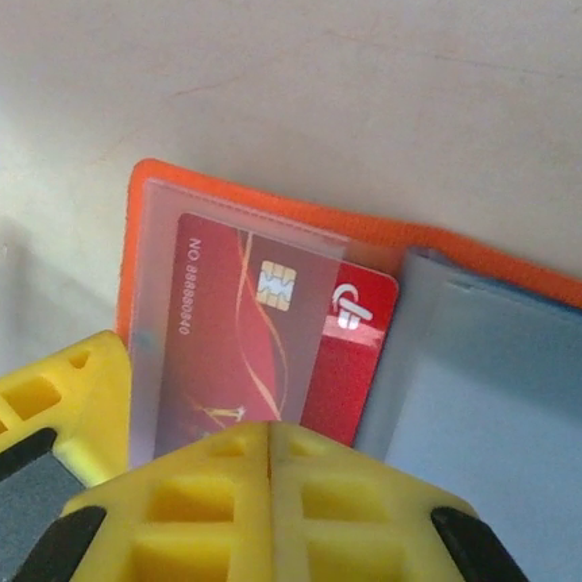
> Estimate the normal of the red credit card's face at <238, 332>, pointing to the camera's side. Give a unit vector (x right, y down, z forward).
(-0.34, 0.34, -0.88)
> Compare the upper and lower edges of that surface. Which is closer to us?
upper
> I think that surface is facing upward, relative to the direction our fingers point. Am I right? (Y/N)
Y
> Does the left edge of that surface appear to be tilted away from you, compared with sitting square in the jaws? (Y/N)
Y
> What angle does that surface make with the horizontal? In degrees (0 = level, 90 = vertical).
14 deg
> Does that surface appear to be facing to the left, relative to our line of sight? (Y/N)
Y
